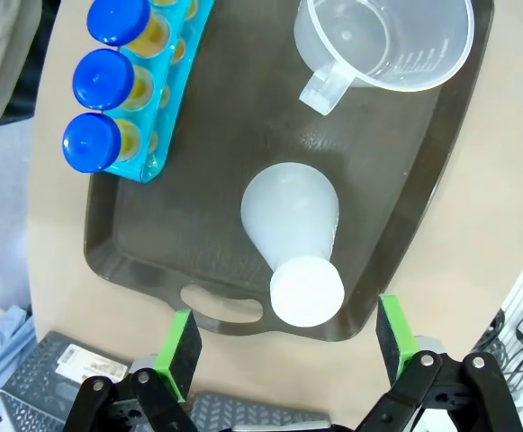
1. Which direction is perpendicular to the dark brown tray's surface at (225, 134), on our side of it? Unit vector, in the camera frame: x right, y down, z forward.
(-0.01, 0.37, -0.93)
